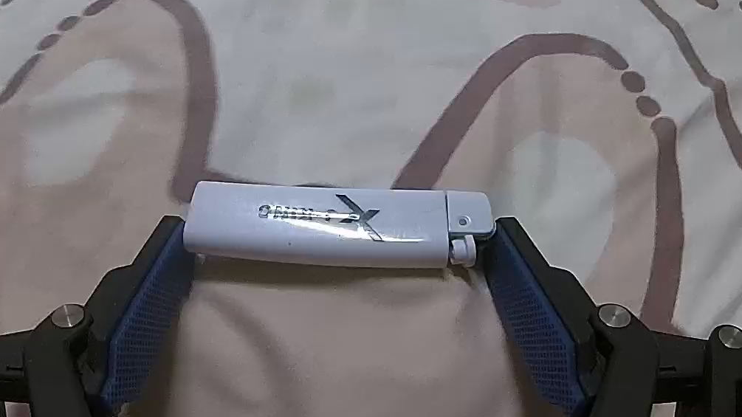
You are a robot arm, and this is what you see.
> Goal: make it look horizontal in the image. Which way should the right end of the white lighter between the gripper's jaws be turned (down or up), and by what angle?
turn it up by 3°
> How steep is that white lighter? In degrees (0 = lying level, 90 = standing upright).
1°
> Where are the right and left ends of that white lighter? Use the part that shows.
x=494, y=231 and x=184, y=216
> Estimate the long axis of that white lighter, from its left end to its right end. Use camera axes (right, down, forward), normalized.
(1.00, 0.04, -0.01)
